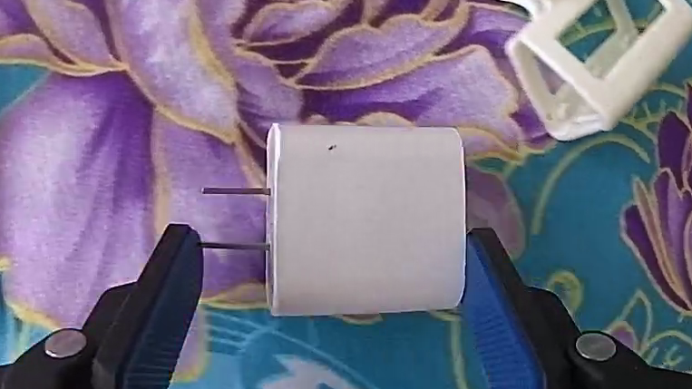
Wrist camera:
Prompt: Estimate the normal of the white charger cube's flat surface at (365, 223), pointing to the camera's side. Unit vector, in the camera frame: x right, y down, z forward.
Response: (0.19, -0.02, -0.98)

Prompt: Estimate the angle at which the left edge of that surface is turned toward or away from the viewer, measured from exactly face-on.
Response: toward the viewer by 13 degrees

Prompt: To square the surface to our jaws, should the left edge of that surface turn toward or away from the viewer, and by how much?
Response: turn it away from the viewer by 8 degrees

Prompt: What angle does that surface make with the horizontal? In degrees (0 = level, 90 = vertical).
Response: 2 degrees

